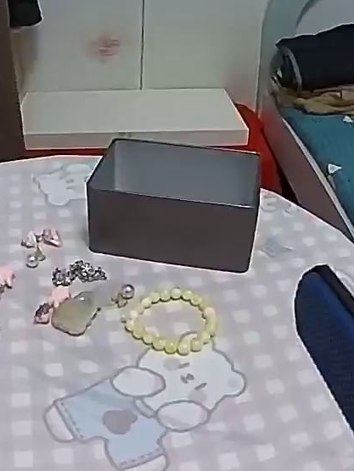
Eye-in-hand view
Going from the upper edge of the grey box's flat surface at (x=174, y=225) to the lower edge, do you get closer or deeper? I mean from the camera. deeper
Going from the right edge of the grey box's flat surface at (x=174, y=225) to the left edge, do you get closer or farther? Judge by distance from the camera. farther
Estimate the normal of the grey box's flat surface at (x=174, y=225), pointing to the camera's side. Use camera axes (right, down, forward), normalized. [-0.17, 0.59, -0.79]
